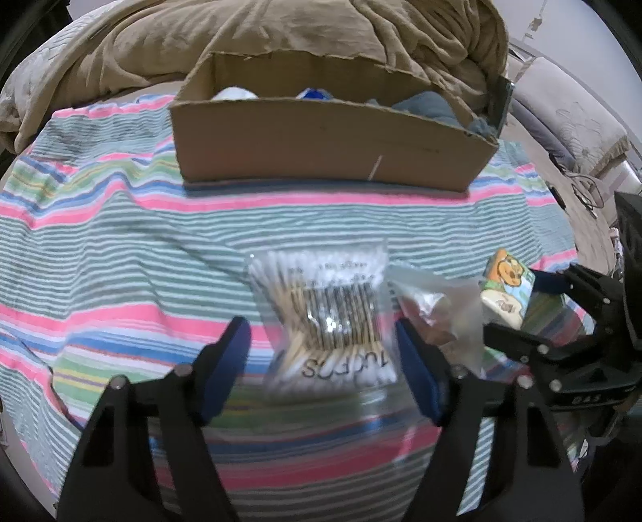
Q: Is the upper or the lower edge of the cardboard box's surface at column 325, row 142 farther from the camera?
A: The lower edge
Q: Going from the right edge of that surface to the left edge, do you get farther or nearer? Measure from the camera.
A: Nearer
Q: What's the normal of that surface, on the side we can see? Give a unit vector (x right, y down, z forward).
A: x=0.13, y=0.91, z=-0.38
